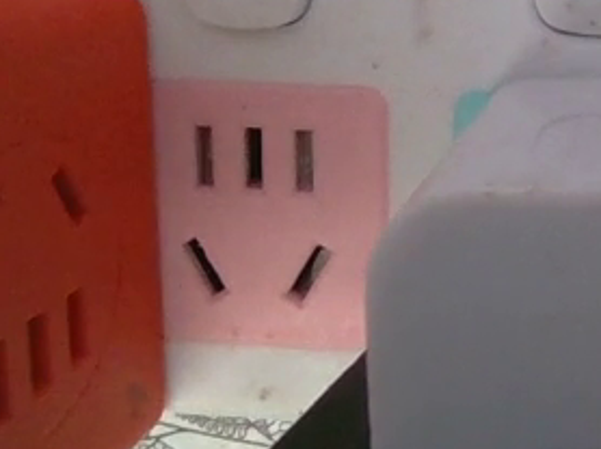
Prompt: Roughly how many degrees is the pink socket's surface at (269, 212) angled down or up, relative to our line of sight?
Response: 19 degrees down

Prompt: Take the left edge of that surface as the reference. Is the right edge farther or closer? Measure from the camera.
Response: closer

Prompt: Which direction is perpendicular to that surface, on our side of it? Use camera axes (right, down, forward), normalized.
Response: x=-0.34, y=0.31, z=-0.89

